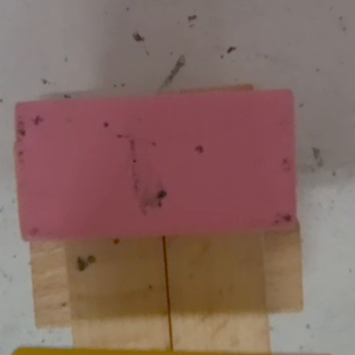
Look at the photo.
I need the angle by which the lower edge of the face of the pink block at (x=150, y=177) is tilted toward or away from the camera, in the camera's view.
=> 8 degrees away from the camera
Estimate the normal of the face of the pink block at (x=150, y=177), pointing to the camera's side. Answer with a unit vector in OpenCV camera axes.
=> (0.02, 0.14, -0.99)
